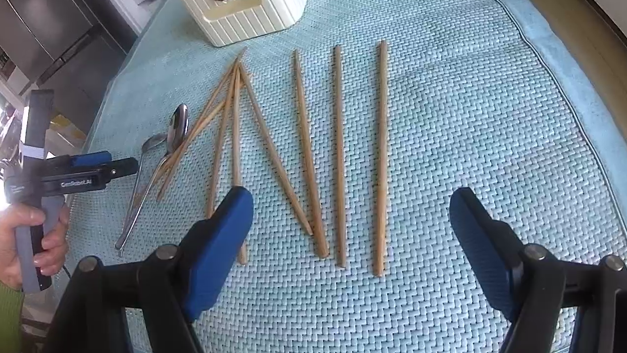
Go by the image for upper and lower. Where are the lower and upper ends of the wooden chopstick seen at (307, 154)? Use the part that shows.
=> (323, 258) and (295, 49)
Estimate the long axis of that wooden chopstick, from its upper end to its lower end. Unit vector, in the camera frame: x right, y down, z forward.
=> x=0.12, y=0.88, z=-0.45
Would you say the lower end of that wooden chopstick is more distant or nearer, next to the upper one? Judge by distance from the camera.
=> nearer
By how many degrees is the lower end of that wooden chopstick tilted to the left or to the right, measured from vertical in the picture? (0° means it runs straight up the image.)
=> 8° right
